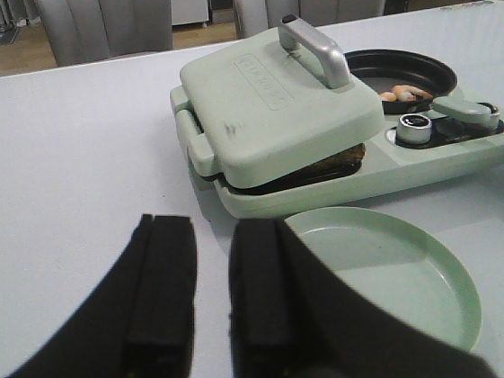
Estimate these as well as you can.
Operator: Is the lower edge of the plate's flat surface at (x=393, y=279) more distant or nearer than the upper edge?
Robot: Nearer.
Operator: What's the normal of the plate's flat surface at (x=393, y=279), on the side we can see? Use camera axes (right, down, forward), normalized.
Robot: [-0.05, -0.77, -0.64]
